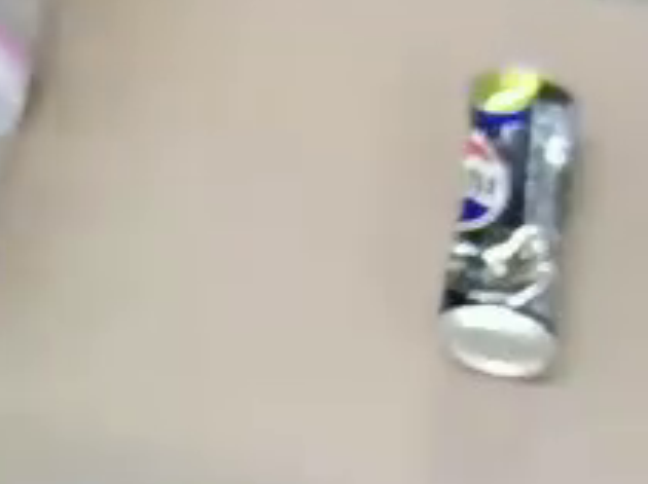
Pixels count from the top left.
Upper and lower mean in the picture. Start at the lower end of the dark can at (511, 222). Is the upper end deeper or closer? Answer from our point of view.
deeper
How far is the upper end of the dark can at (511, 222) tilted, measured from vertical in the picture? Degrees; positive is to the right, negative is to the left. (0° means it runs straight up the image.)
8
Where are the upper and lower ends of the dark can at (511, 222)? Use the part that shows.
(527, 70) and (485, 373)
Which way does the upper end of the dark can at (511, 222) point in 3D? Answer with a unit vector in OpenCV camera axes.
x=0.23, y=-0.90, z=0.37
